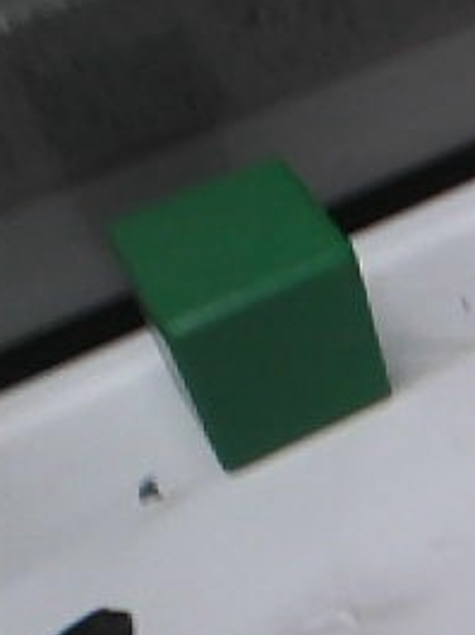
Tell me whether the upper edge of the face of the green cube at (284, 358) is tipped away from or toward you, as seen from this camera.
toward

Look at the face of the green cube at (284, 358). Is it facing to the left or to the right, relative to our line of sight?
right

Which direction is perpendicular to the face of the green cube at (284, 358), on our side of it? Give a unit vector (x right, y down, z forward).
(0.30, 0.54, -0.79)

